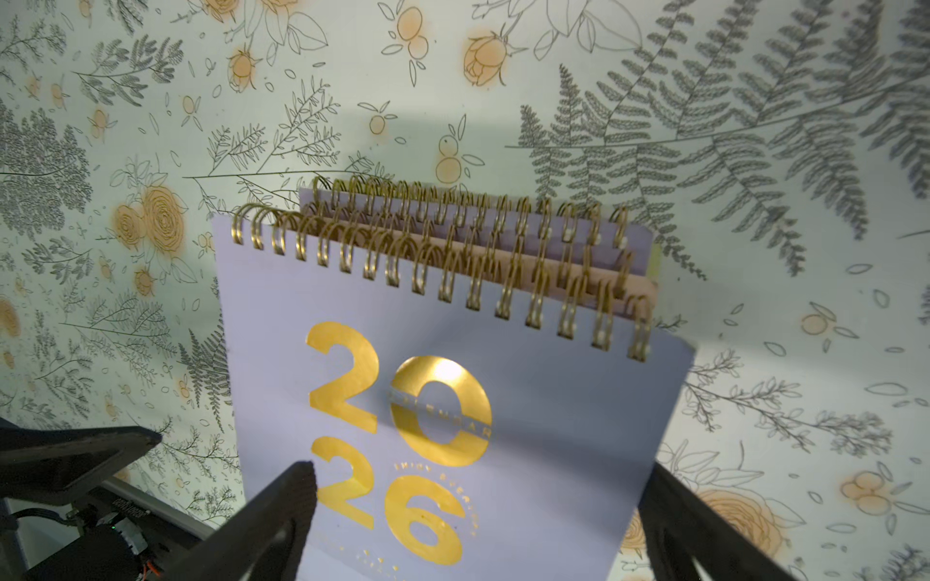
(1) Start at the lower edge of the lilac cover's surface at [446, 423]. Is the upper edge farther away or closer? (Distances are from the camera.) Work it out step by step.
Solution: Normal (right, down, forward): [-0.34, 0.26, -0.90]
Result: Closer.
